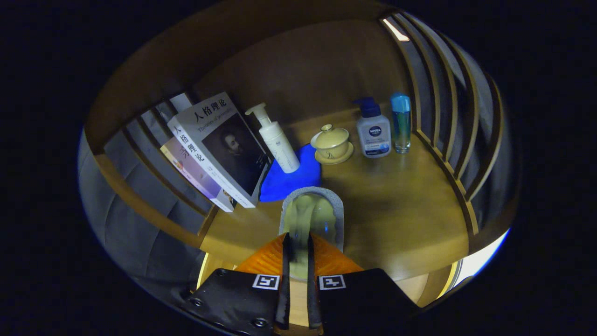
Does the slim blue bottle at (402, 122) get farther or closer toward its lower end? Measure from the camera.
Farther

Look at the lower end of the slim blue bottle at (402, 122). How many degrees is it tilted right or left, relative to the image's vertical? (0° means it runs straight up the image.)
Right by 2°

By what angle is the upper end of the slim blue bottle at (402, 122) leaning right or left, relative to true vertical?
Right by 1°

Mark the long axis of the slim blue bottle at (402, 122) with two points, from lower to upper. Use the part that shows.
(401, 153) and (399, 92)

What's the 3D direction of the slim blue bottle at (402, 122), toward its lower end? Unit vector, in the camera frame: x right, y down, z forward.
(0.41, 0.64, 0.65)

